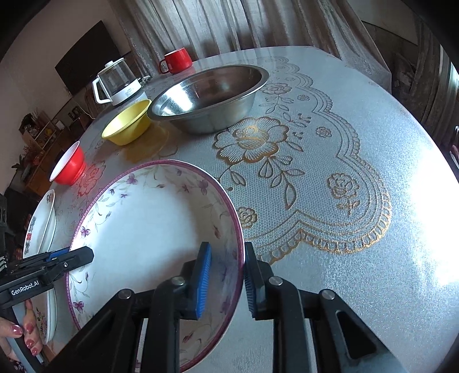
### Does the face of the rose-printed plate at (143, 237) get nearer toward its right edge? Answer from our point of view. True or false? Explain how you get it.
Normal (right, down, forward): (-0.21, -0.55, -0.81)
Result: true

